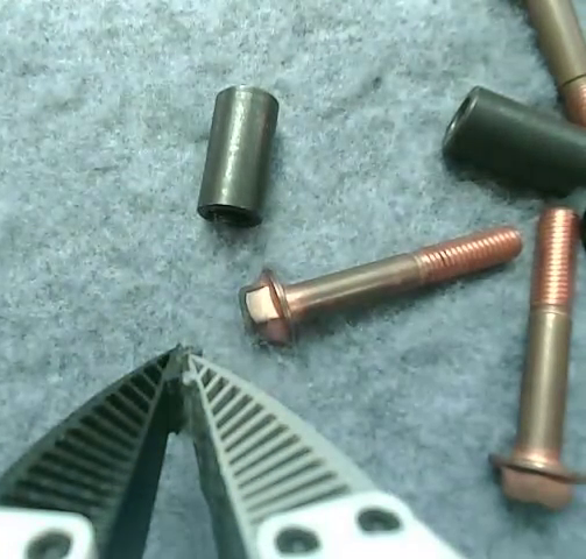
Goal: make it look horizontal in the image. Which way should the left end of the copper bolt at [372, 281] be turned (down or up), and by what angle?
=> Turn it up by 15°
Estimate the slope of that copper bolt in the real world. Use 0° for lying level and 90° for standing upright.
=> 8°
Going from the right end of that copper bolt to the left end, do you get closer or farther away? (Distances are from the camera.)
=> Closer
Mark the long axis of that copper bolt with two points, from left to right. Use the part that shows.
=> [243, 316] and [522, 240]
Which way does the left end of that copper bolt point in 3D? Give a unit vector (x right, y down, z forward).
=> [-0.93, 0.25, -0.27]
